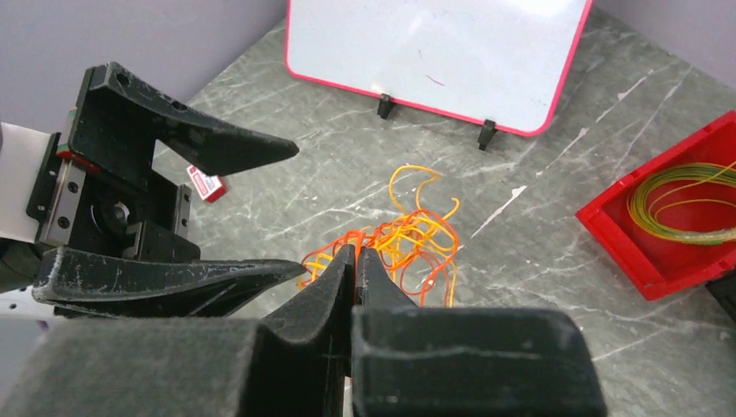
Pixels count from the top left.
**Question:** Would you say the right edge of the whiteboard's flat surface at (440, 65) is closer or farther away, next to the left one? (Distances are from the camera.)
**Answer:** closer

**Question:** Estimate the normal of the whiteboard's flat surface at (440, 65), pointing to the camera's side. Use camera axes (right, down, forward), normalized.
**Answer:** x=-0.51, y=0.29, z=-0.81

